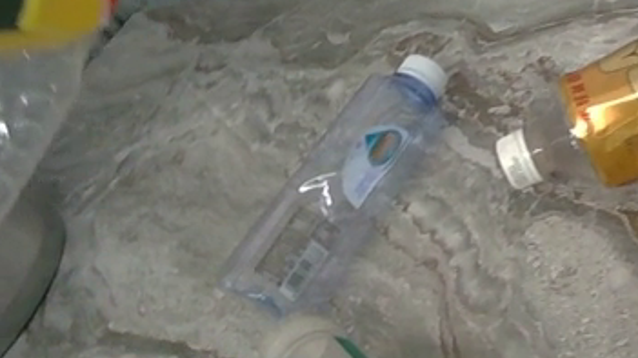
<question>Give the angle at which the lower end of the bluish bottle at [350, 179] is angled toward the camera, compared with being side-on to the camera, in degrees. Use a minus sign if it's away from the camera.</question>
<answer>22</answer>
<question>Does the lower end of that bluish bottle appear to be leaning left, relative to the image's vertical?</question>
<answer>yes</answer>
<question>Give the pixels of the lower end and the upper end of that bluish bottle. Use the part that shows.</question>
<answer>[261, 308] and [433, 60]</answer>
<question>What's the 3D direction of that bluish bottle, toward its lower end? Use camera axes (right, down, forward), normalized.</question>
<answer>x=-0.53, y=0.77, z=-0.35</answer>
